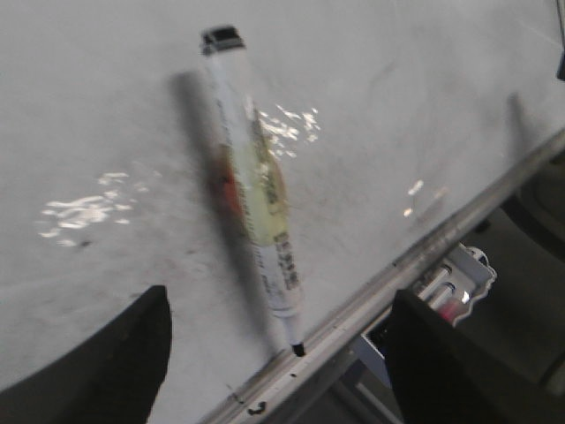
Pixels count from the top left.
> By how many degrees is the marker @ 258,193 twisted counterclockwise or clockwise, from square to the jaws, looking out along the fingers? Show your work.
Ends: upper 217,27; lower 299,356
Axis, lower to upper (right, down, forward): [-0.22, -0.92, -0.32]
Fingers: [-0.01, -0.39, 0.92]
Result: Counterclockwise by 15 degrees.
